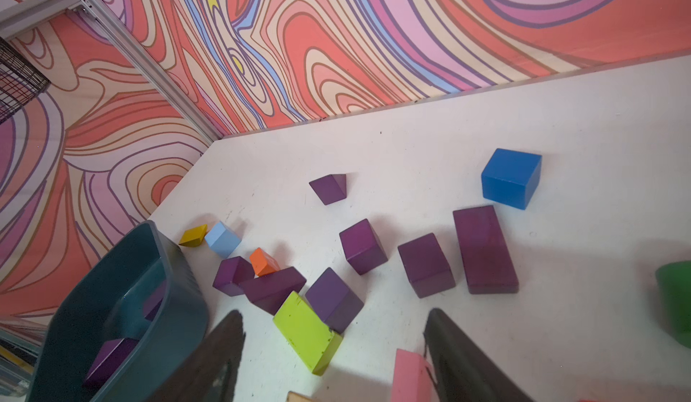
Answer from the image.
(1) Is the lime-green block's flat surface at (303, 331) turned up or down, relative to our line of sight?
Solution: Up
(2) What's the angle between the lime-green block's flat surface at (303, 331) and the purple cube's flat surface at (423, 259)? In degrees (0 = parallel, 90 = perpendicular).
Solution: 1°
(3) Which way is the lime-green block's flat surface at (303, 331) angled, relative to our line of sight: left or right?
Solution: Left
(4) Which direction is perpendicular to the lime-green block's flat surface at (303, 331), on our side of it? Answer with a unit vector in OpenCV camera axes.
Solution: (-0.42, -0.58, -0.70)
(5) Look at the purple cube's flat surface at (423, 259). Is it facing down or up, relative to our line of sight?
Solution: Up
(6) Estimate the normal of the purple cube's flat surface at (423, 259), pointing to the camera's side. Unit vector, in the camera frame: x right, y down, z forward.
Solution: (-0.42, -0.56, -0.71)
